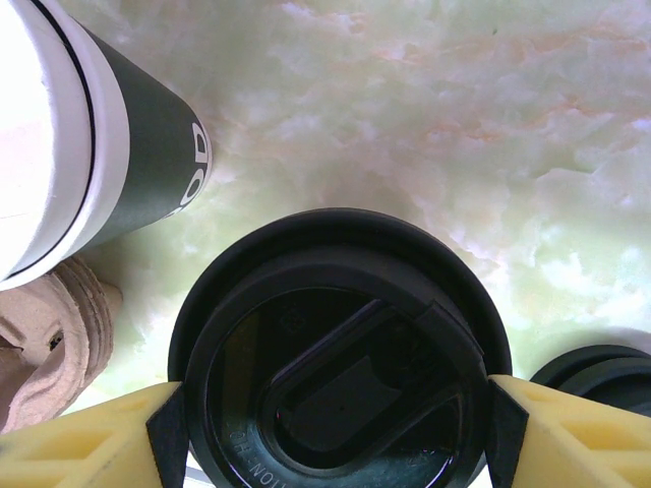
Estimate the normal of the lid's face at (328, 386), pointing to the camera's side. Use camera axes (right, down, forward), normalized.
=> (-0.09, 0.19, -0.98)
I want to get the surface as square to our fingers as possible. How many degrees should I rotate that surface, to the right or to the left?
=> Turn it right by 5 degrees.
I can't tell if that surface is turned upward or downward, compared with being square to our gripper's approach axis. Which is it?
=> Up.
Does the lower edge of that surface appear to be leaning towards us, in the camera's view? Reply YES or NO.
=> NO
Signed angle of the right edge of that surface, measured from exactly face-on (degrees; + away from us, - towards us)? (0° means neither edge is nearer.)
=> -6
